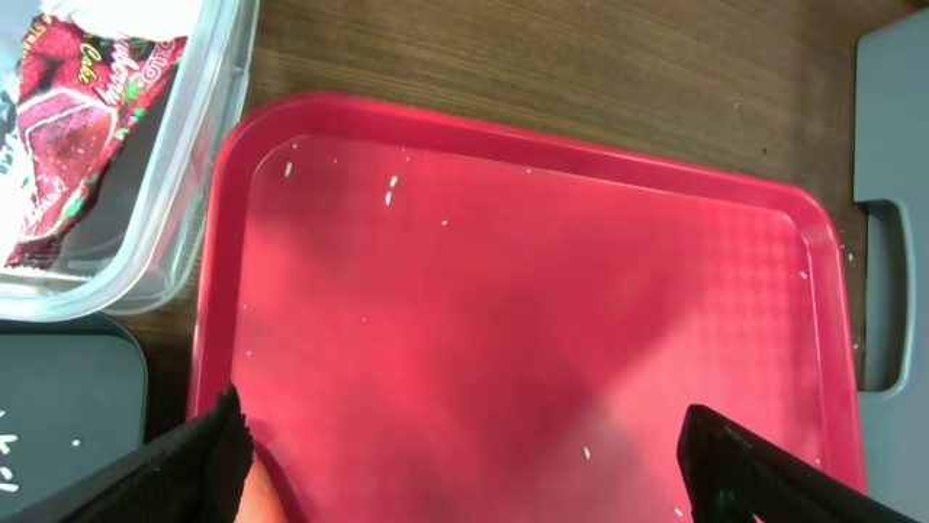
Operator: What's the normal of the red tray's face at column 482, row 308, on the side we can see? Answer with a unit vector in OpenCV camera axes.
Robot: x=0.36, y=-0.14, z=-0.92
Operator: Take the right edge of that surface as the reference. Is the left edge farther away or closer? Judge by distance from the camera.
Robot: closer
